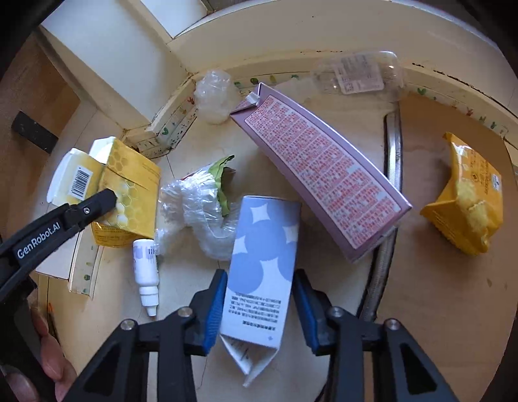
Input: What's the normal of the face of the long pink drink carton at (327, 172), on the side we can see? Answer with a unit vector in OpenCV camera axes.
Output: [-0.60, -0.20, -0.78]
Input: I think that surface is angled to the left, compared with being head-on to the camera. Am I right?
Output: yes
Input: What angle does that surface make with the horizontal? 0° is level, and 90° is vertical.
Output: 19°
